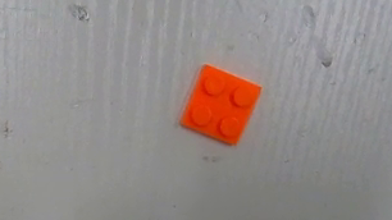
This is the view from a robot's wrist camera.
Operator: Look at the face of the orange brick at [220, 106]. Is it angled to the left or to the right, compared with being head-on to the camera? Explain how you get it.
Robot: Normal (right, down, forward): (0.16, 0.05, -0.99)
Result: right
